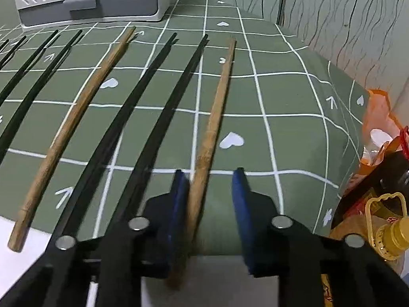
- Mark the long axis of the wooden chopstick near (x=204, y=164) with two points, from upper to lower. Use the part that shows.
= (x=233, y=38) and (x=175, y=289)
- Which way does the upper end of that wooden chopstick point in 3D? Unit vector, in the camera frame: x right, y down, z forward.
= x=0.18, y=-0.76, z=0.62
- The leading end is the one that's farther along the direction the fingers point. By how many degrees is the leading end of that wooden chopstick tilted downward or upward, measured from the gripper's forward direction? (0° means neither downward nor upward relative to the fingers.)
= 28° up
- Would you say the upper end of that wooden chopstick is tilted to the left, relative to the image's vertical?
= no
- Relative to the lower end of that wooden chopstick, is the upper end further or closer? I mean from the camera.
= further
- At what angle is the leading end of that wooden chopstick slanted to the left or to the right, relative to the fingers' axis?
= 12° right
